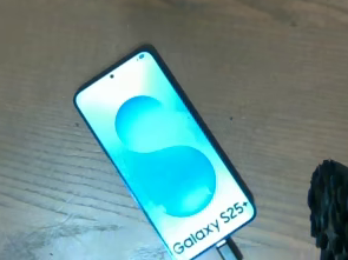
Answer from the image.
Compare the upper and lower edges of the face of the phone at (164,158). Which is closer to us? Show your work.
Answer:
Normal (right, down, forward): (0.04, 0.14, -0.99)
Result: upper
